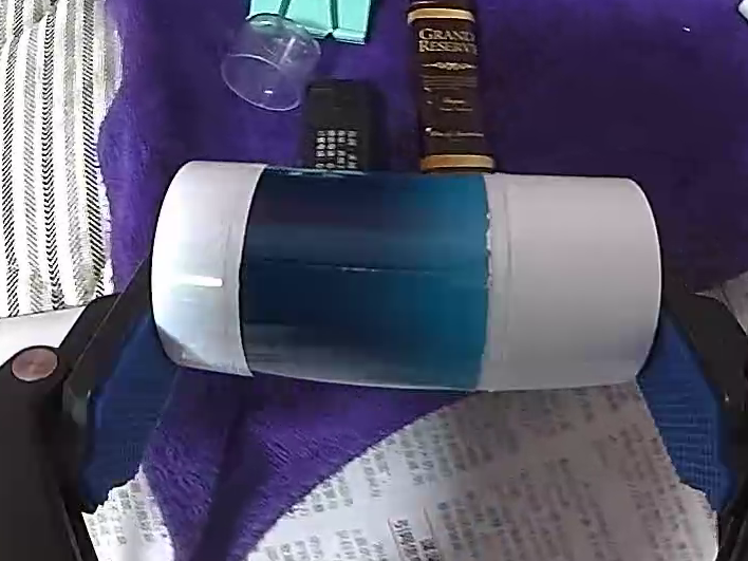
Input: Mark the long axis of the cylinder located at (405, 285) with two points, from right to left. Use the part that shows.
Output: (660, 288) and (152, 259)
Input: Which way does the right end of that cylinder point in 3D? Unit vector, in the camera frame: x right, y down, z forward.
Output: x=1.00, y=0.07, z=0.00
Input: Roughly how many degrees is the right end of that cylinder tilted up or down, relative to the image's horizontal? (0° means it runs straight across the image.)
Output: down by 3 degrees
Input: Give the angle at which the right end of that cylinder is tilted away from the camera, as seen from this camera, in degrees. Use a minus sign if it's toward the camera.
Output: 3
